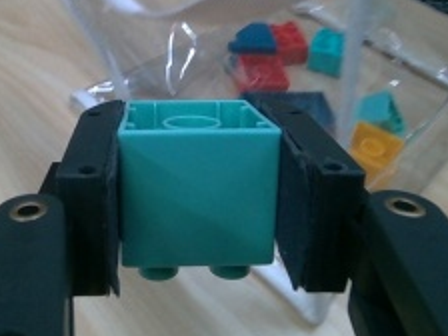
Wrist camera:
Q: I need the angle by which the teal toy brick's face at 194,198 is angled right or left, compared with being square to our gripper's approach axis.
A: left by 1°
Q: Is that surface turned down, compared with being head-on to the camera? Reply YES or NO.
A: YES
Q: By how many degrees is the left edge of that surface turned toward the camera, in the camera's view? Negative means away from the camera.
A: 5
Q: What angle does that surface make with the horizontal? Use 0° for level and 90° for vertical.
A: 56°
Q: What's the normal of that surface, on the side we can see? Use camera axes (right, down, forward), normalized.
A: (0.14, 0.30, -0.94)
